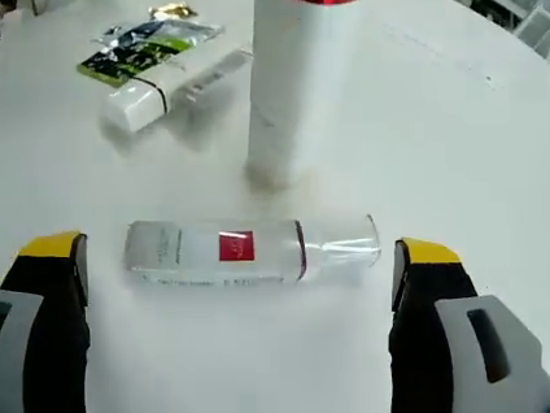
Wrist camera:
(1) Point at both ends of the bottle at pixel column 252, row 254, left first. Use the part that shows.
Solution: column 125, row 247 and column 379, row 241
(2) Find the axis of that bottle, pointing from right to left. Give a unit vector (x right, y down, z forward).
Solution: [-0.98, 0.02, -0.20]
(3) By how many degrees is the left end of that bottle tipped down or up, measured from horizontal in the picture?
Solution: down by 1 deg
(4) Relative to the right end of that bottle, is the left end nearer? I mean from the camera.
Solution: yes
